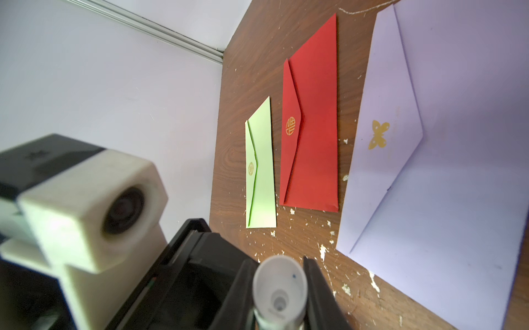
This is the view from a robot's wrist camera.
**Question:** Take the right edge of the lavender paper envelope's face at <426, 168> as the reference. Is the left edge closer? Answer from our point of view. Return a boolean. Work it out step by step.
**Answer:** Normal (right, down, forward): x=-0.86, y=-0.14, z=-0.48
Result: False

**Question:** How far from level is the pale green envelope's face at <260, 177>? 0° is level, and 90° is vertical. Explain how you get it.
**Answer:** Normal (right, down, forward): x=-0.86, y=-0.13, z=-0.49
Up: x=-0.87, y=-0.12, z=-0.48
Result: 1°

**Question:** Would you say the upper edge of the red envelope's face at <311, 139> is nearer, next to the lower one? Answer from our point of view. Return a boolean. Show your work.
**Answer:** Normal (right, down, forward): x=-0.86, y=-0.13, z=-0.50
Result: False

